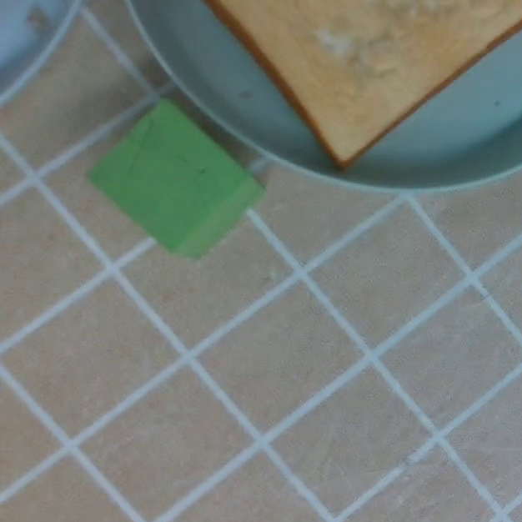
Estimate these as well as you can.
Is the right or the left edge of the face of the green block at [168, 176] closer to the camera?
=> right
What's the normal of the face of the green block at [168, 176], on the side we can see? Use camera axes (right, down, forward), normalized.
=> (-0.14, -0.05, -0.99)
